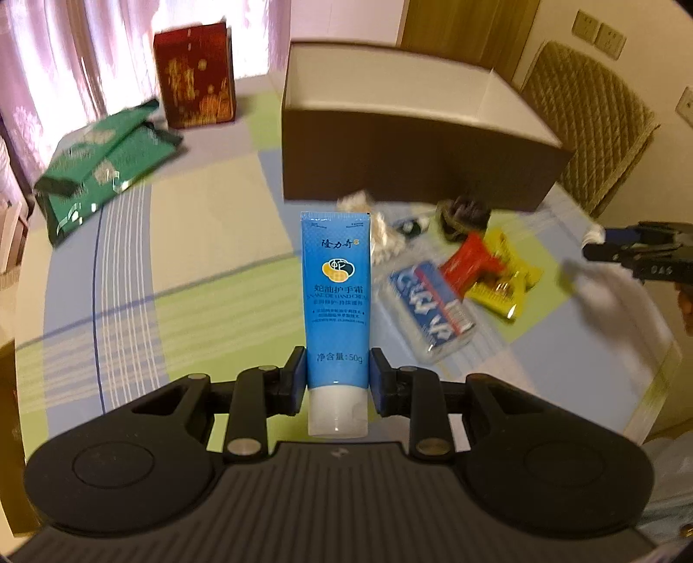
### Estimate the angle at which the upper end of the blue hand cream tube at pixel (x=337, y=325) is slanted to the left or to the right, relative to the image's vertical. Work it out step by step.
Ends: upper (x=338, y=212); lower (x=336, y=437)
Result: 0°

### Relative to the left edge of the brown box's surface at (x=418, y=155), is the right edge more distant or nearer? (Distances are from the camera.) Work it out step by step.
Normal (right, down, forward): (0.09, 0.85, -0.51)
Result: more distant

